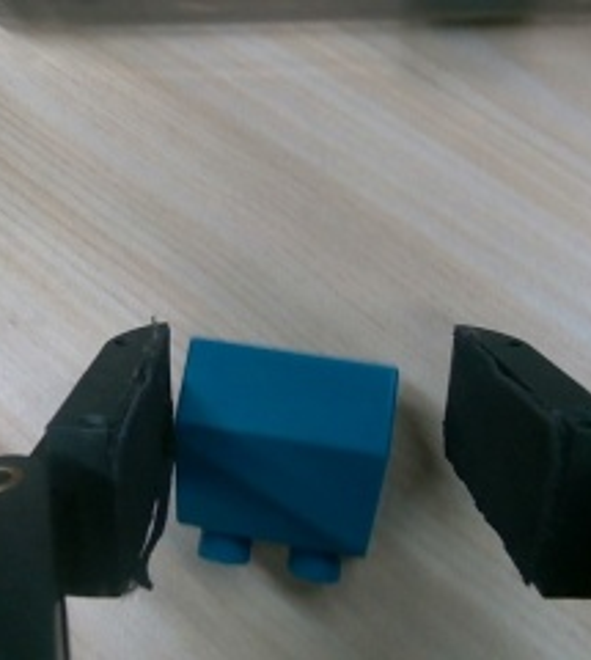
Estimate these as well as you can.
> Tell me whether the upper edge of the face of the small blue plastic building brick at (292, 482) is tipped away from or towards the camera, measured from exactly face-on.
Towards.
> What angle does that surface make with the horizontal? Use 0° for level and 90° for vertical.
33 degrees.
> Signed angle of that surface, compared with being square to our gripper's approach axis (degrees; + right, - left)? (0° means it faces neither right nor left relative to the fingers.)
-8
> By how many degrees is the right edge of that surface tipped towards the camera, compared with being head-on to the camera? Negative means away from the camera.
5
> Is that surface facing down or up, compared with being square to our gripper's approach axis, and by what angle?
0 degrees.
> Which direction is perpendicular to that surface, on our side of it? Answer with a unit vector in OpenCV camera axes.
x=-0.07, y=0.31, z=-0.95
